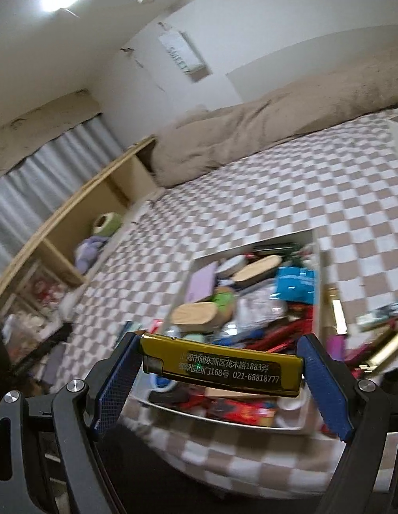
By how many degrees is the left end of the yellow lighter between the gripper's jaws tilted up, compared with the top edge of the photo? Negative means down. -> 11
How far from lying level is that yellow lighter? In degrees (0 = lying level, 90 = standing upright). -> 32°
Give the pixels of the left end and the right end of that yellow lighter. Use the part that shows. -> (137, 349) and (302, 381)
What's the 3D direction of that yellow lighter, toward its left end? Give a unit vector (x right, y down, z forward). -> (-0.96, -0.15, 0.22)
